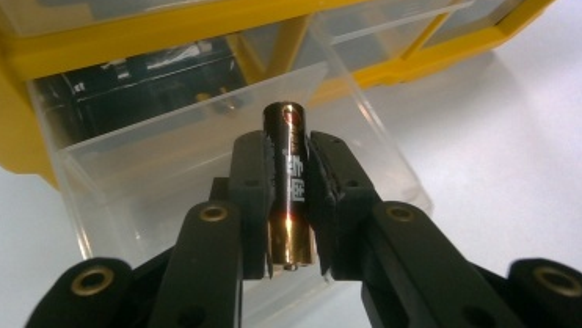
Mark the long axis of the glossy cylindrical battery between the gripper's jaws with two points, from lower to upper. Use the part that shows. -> (291, 269) and (285, 102)
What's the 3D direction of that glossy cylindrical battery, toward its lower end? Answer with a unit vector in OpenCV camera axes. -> x=0.04, y=0.98, z=-0.20
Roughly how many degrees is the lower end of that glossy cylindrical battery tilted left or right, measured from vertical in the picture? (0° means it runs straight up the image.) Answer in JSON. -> {"direction": "right", "degrees": 2}
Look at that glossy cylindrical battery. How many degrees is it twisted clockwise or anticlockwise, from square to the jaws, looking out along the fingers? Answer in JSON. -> {"direction": "anticlockwise", "degrees": 1}
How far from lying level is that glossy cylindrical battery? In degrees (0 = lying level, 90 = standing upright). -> 9 deg.
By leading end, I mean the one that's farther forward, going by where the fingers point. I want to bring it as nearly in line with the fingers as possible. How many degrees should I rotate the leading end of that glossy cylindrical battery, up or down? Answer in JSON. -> {"turn": "down", "degrees": 57}
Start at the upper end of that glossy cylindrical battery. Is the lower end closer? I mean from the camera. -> Yes.
